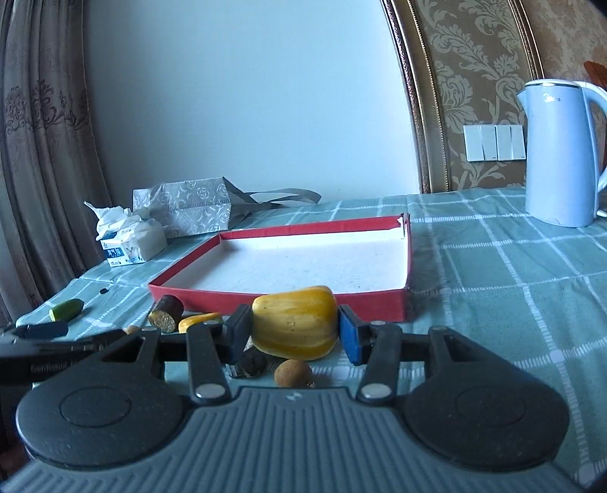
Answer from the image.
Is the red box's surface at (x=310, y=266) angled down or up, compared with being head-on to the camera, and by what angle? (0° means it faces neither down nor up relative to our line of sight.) 62 degrees up
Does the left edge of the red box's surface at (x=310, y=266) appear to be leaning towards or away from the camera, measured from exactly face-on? away from the camera
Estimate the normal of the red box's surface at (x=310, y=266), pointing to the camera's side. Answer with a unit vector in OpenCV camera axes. x=-0.20, y=-0.89, z=-0.40
